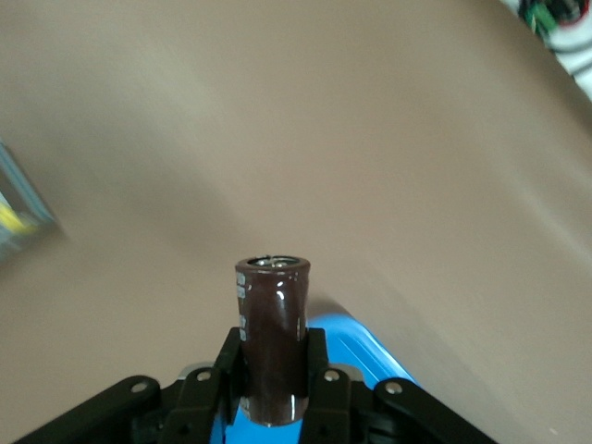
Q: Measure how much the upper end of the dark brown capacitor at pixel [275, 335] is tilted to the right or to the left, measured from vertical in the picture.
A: To the left by 1 deg.
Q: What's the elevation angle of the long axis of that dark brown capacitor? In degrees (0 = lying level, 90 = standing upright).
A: 8 deg.
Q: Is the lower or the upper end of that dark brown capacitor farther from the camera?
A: The lower end.
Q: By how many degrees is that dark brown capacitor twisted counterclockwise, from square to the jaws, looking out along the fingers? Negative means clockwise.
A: 0
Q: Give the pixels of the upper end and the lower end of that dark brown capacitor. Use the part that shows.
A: [273, 255] and [277, 426]
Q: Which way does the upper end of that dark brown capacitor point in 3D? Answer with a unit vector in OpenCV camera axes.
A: x=-0.01, y=-0.99, z=-0.10
